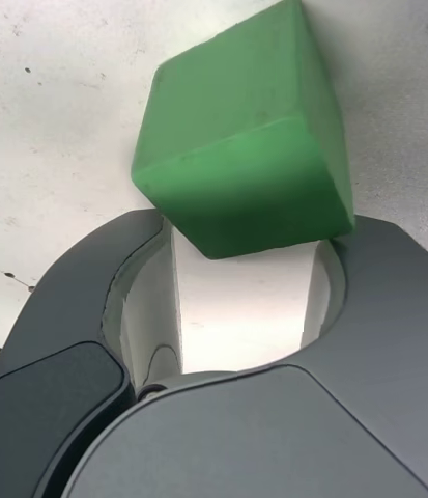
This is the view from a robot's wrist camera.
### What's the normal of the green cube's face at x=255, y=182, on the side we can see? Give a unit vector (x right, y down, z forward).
(-0.13, 0.82, -0.56)

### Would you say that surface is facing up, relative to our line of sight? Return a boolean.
False

